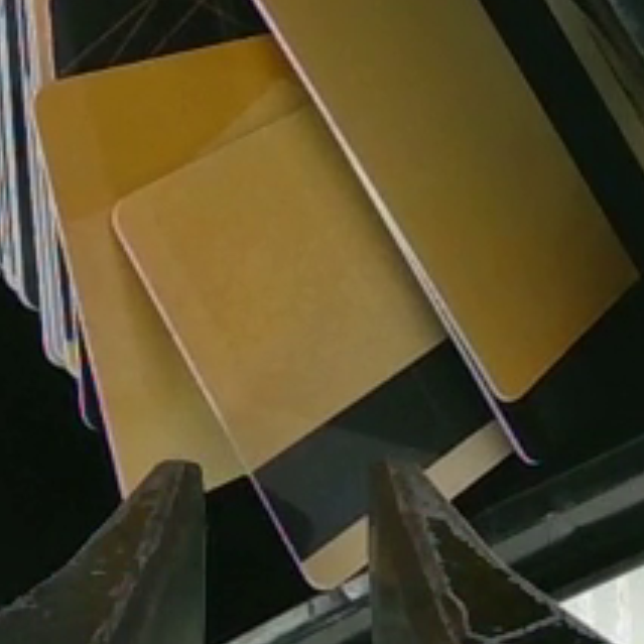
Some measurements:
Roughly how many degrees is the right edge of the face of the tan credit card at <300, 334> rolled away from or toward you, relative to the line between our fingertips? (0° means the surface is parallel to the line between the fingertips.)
away by 20°
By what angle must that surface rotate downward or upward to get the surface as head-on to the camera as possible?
0°
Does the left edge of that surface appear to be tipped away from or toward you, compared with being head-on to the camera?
toward
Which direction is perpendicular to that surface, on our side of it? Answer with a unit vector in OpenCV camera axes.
(0.35, -0.01, -0.94)
